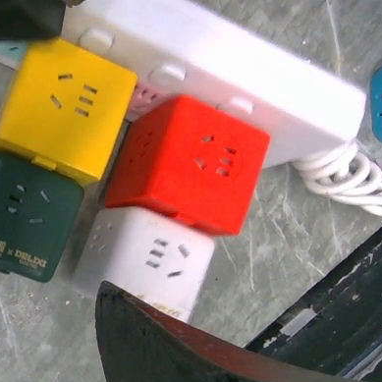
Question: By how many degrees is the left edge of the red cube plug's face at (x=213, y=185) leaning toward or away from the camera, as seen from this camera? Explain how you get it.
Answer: Normal (right, down, forward): x=0.53, y=-0.05, z=-0.84
Result: toward the camera by 35 degrees

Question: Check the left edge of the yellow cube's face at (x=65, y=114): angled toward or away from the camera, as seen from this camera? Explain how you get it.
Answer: Normal (right, down, forward): x=0.53, y=-0.05, z=-0.85
Result: toward the camera

